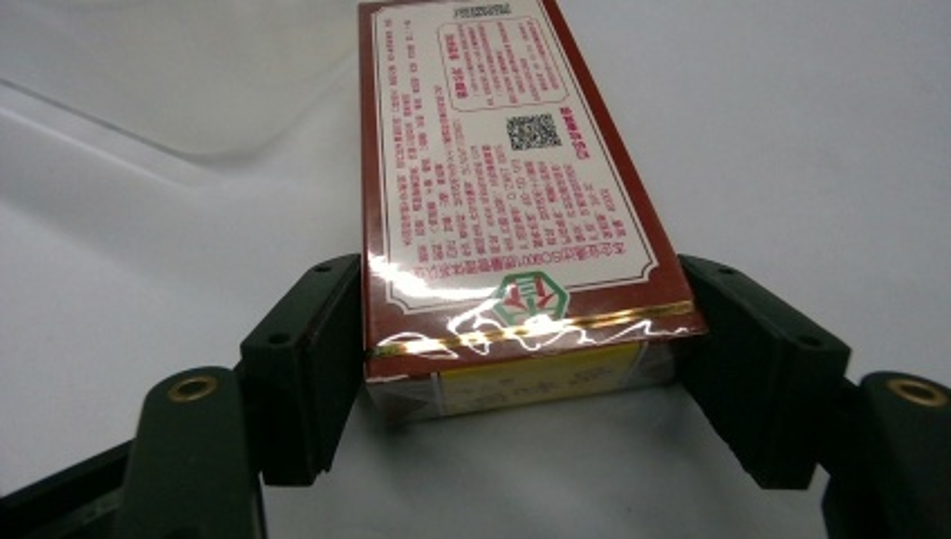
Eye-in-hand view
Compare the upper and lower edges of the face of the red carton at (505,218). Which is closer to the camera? lower
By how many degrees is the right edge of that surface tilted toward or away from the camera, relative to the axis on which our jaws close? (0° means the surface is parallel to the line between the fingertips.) toward by 2°
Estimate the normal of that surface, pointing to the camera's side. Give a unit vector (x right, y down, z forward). (-0.03, -0.54, -0.84)
